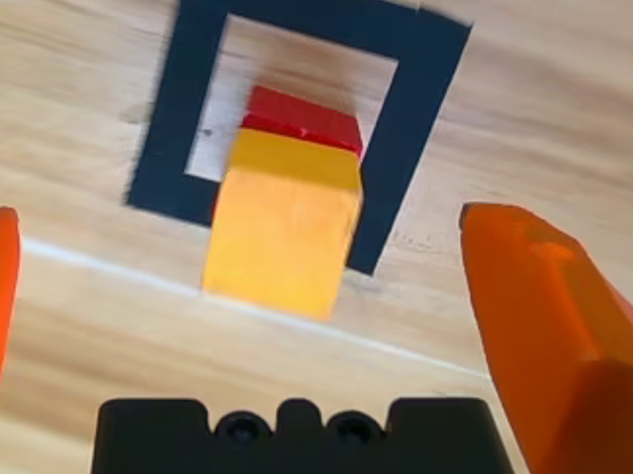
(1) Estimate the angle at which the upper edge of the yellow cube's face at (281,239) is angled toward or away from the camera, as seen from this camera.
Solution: Toward by 25 degrees.
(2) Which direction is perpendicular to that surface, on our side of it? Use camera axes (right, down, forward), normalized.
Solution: x=0.01, y=0.42, z=-0.91
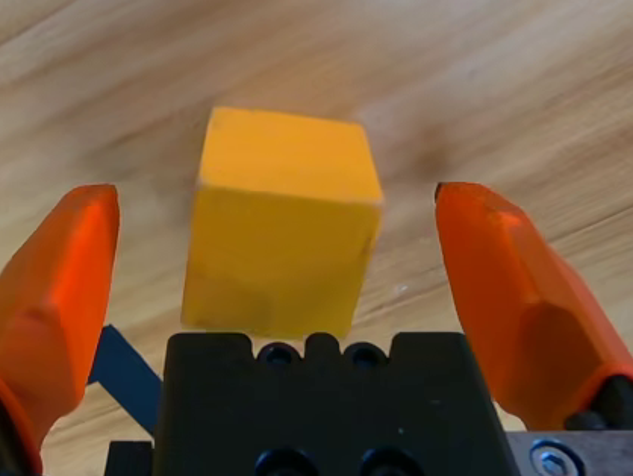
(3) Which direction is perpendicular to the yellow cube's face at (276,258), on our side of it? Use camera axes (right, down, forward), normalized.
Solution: x=0.09, y=0.50, z=-0.86
